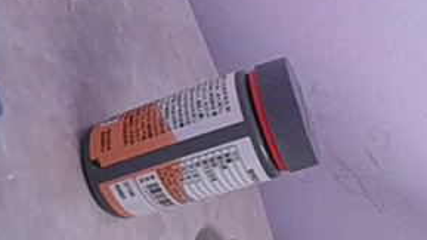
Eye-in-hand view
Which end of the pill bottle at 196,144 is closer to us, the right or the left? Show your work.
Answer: Ends: left 86,181; right 307,109
Axis, right to left (right, down, forward): [-0.92, 0.32, 0.23]
Result: Right
